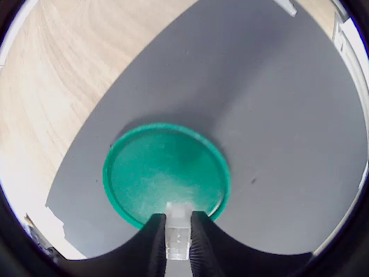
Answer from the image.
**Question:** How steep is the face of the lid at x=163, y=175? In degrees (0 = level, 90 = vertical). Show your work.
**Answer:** Normal (right, down, forward): [-0.06, 0.11, -0.99]
Up: [-0.06, 0.10, -0.99]
Result: 1°.

